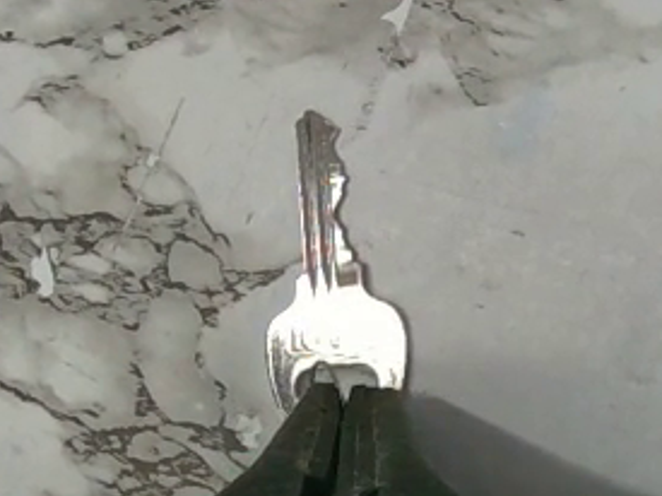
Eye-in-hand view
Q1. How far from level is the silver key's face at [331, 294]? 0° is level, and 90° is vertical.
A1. 0 deg

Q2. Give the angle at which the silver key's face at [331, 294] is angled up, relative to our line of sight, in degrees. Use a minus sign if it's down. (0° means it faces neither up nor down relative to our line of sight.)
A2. 5

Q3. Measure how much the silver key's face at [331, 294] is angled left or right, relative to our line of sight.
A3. left by 27 deg

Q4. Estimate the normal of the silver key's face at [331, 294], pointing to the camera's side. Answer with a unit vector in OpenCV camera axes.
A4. (-0.45, -0.12, -0.88)

